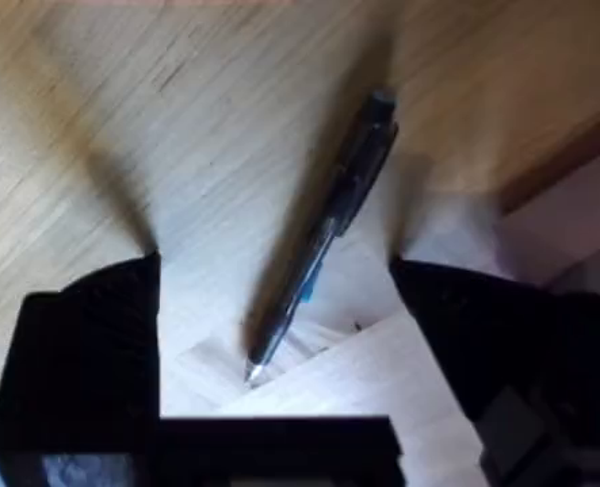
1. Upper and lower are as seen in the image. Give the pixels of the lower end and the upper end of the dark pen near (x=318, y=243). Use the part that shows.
(x=245, y=379) and (x=397, y=94)
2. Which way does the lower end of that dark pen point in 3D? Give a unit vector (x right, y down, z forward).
x=-0.38, y=0.79, z=0.48
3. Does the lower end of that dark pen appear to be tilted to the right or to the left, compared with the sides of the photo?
to the left
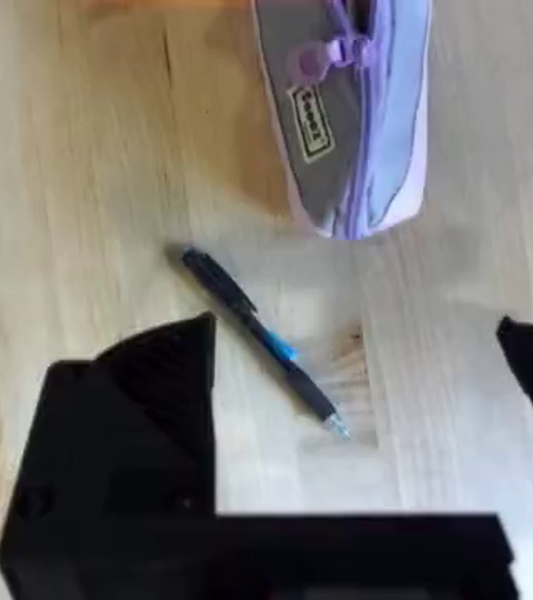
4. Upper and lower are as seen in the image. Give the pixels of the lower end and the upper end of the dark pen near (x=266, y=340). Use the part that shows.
(x=349, y=437) and (x=187, y=246)
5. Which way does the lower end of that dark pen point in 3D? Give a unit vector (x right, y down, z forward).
x=0.65, y=0.76, z=-0.05
